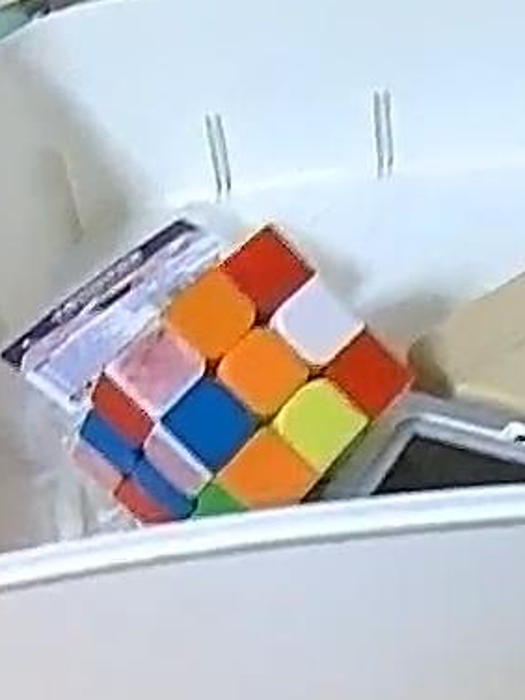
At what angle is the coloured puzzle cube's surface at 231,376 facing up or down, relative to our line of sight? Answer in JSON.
{"direction": "up", "degrees": 20}
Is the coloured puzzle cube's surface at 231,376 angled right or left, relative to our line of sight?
right
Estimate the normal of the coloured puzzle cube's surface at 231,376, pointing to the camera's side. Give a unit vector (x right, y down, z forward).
(0.31, -0.35, -0.88)
